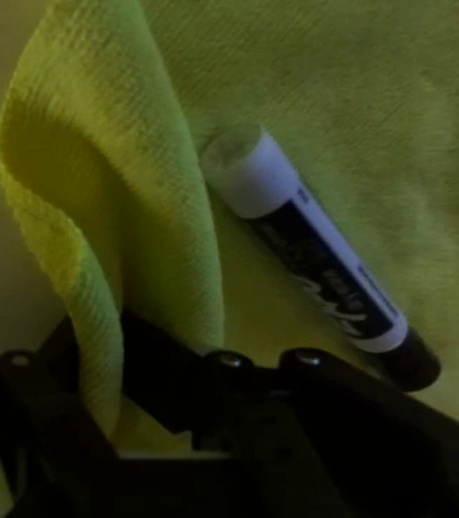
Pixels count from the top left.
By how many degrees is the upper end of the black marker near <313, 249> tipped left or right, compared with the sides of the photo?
left by 39 degrees

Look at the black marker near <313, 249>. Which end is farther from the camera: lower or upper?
lower

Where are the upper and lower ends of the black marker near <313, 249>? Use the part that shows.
<219, 131> and <423, 388>

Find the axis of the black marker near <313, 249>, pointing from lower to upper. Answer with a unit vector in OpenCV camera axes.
[-0.50, -0.60, -0.63]

